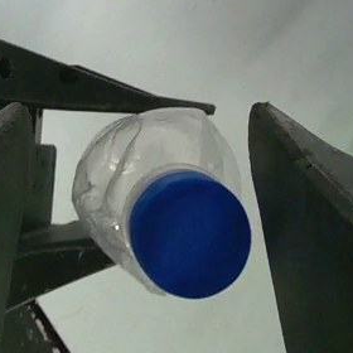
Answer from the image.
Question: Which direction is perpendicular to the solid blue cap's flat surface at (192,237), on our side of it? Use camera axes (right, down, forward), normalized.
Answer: [0.09, 0.14, -0.99]

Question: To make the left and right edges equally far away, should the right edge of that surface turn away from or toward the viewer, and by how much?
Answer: turn it 7° toward the viewer

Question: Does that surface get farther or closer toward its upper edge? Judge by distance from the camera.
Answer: closer

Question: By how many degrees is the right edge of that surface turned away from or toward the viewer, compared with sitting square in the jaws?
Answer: 2° away from the viewer

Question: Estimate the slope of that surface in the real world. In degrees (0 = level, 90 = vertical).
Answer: 39°

